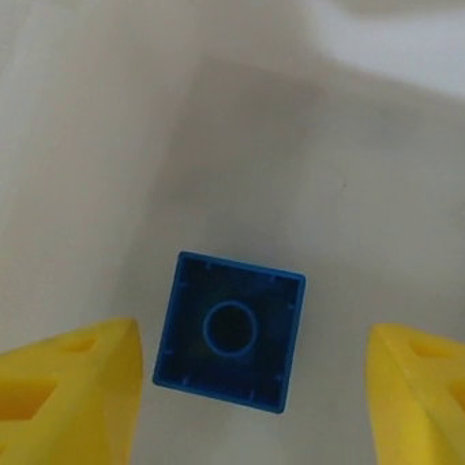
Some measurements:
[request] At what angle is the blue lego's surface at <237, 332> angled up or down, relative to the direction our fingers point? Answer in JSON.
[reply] {"direction": "up", "degrees": 39}
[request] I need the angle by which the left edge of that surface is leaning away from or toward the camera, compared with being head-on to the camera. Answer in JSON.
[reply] {"direction": "away", "degrees": 7}
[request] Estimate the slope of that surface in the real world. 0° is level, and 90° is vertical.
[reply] 4°
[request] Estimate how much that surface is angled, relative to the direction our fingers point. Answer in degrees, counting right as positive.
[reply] -7
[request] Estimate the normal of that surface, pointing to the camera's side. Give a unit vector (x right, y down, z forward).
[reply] (-0.14, -0.09, -0.99)
